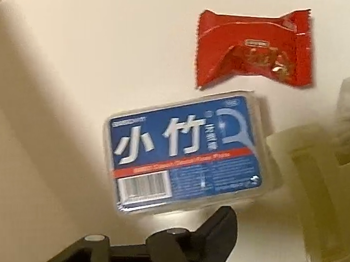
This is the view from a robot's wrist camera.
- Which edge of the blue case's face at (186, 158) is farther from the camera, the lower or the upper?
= the upper edge
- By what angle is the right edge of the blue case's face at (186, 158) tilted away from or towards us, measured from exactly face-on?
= 8 degrees towards us
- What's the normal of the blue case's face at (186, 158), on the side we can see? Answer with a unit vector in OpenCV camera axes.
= [-0.16, -0.23, -0.96]
